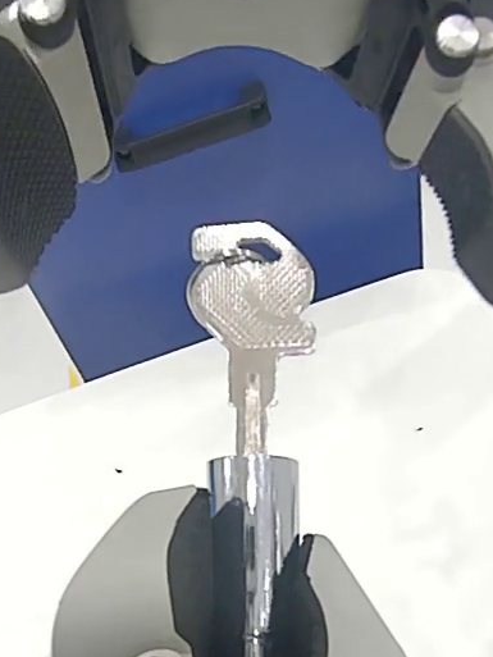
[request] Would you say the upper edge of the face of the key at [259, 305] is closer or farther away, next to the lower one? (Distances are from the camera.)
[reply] farther away
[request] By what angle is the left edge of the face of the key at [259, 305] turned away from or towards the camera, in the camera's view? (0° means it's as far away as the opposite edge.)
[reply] 0°
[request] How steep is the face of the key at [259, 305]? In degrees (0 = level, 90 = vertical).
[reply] 36°
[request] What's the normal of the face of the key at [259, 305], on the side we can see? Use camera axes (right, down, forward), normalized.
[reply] x=-0.02, y=-0.38, z=-0.92
